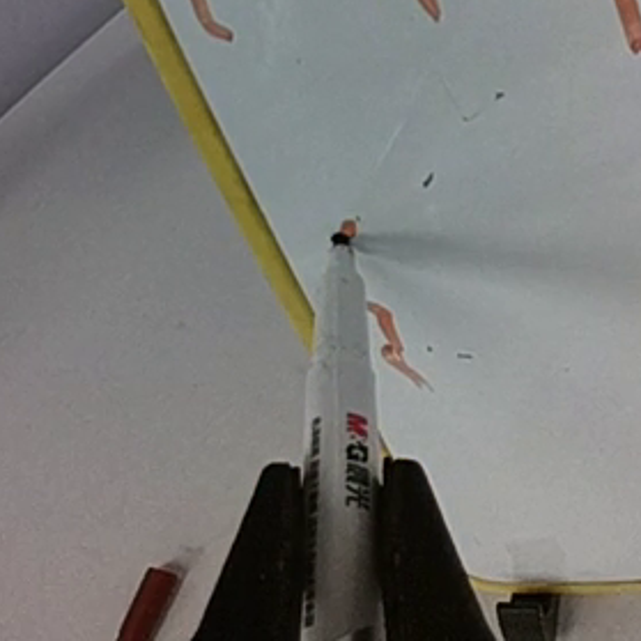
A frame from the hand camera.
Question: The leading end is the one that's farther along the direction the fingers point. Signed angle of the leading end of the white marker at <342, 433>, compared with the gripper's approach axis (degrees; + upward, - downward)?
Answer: -5

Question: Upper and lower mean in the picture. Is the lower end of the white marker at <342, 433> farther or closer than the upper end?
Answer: Closer

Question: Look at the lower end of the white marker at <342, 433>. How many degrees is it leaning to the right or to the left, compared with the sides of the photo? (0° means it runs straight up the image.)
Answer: 0°

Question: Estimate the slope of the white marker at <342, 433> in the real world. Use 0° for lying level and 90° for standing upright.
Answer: 23°

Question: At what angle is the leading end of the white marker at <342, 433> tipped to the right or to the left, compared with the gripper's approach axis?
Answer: 0°

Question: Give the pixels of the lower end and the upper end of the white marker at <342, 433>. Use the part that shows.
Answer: <343, 640> and <341, 226>

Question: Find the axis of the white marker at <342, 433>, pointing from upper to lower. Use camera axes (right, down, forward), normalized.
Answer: [-0.02, 0.62, -0.79]

